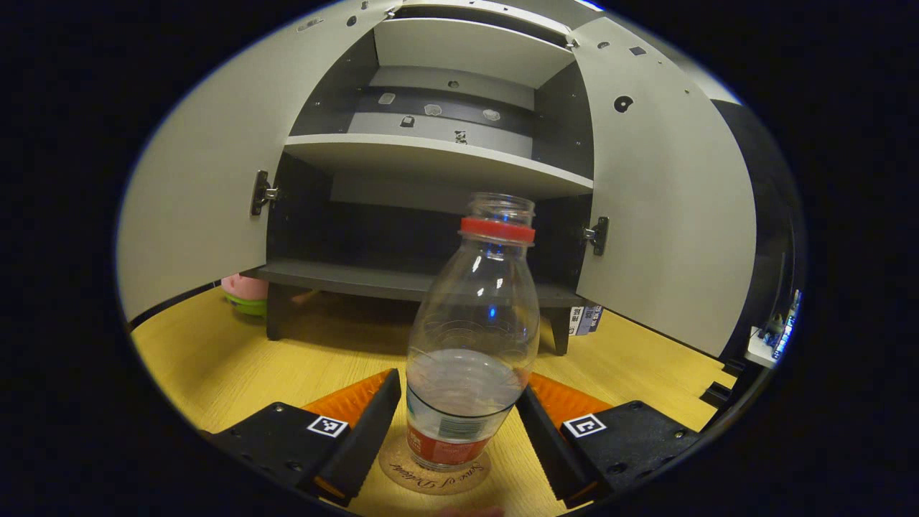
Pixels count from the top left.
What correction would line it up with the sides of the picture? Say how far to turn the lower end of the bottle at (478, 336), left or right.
turn it 12° right

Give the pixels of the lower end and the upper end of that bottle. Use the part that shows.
(443, 471) and (500, 194)

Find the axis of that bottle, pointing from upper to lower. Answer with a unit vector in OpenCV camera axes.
x=-0.14, y=0.99, z=-0.04

